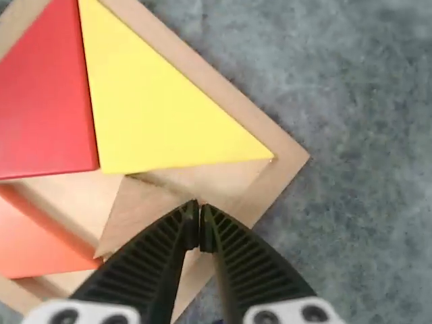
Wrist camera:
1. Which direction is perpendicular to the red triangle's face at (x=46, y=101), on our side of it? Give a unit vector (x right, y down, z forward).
x=0.11, y=0.10, z=-0.99
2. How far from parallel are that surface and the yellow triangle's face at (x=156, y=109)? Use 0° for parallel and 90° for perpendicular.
1°
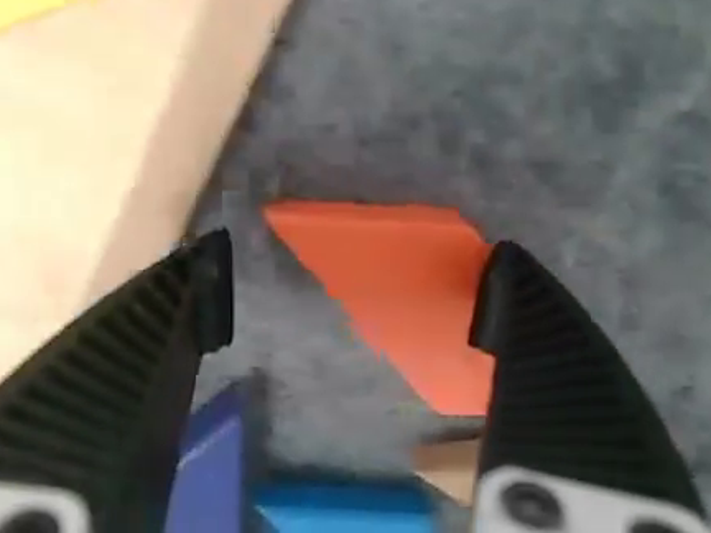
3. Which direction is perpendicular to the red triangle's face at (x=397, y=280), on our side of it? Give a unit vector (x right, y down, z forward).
x=0.08, y=0.58, z=-0.81
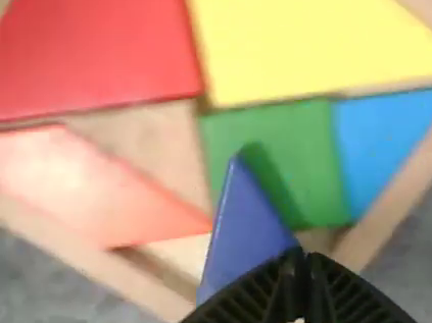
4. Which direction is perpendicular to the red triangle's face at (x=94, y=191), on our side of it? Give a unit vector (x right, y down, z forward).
x=-0.22, y=0.21, z=-0.95
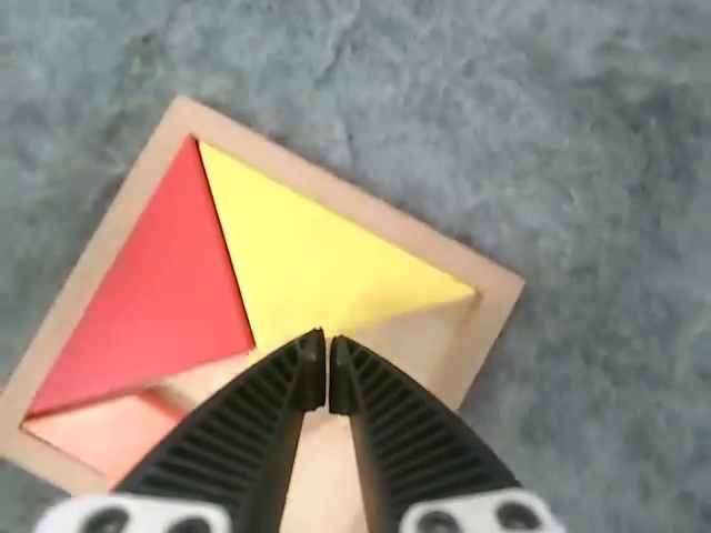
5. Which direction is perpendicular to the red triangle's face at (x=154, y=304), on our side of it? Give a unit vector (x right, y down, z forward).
x=0.00, y=-0.04, z=-1.00
